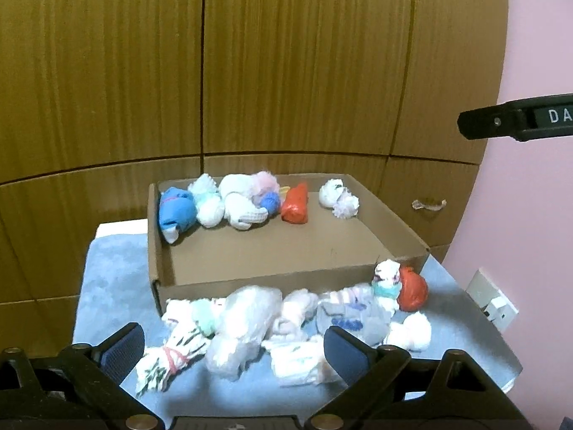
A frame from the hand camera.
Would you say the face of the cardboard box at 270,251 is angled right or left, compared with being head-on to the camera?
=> right
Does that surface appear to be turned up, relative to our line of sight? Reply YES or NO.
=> YES
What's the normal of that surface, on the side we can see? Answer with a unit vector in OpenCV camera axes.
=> [0.18, -0.81, -0.55]
